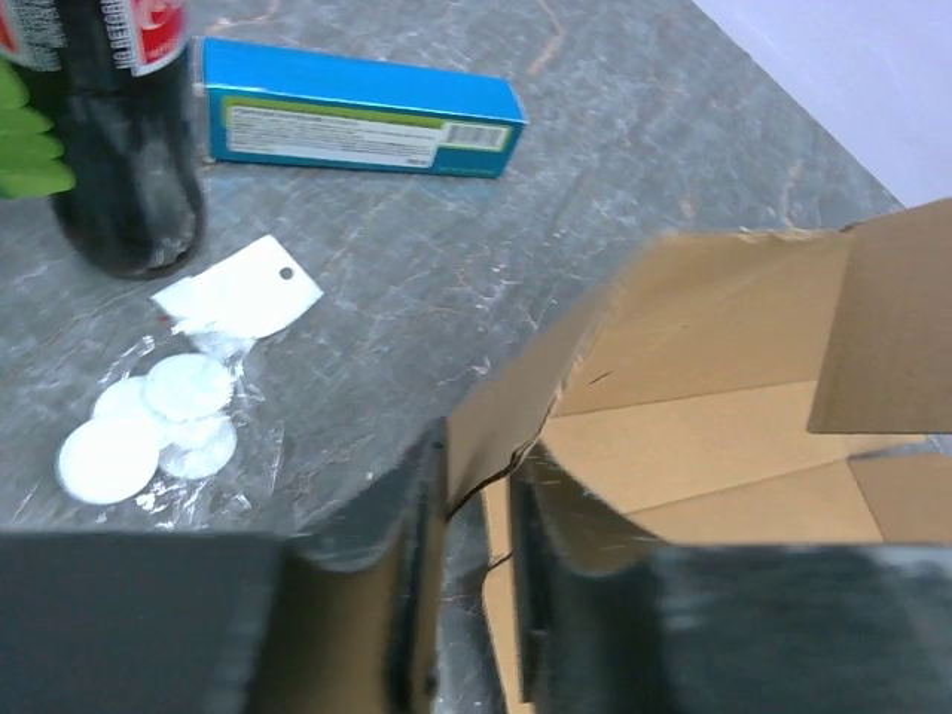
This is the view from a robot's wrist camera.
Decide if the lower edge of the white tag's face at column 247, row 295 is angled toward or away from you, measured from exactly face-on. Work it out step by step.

Normal (right, down, forward): [0.23, -0.39, -0.89]
Result: Toward.

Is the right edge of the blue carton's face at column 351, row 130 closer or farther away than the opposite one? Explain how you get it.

Normal (right, down, forward): [0.27, 0.85, -0.45]
Result: Farther away.

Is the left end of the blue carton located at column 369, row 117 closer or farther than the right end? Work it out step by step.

Ends: left column 196, row 98; right column 524, row 134
Axis, right to left (right, down, forward): [-0.92, 0.06, -0.40]
Result: Closer.

